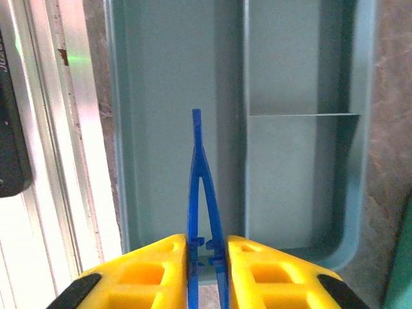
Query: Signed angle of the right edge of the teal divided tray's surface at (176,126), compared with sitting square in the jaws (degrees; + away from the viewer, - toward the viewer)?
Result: 6
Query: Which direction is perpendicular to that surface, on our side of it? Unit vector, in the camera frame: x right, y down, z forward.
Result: (0.09, 0.16, -0.98)
